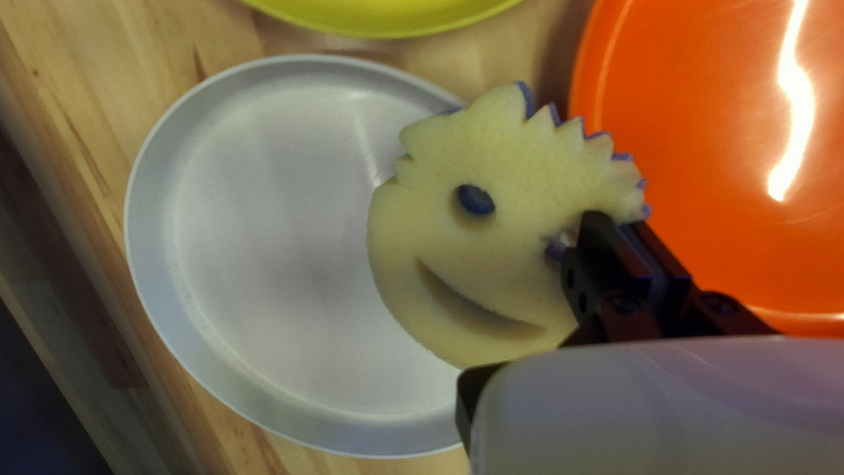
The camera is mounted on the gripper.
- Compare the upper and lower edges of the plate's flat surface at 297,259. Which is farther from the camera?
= Lower.
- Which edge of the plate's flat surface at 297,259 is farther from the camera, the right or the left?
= Left.
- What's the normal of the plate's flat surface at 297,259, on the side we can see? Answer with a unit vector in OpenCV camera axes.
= x=-0.15, y=0.39, z=-0.91
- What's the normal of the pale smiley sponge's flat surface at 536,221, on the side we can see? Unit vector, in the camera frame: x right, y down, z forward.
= x=-0.25, y=0.39, z=-0.89
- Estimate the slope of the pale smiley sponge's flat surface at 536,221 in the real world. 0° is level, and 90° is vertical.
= 4 degrees.
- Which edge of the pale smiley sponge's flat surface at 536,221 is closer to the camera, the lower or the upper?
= Upper.
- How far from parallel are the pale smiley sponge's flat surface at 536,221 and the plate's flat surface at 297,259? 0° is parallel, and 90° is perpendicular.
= 6 degrees.
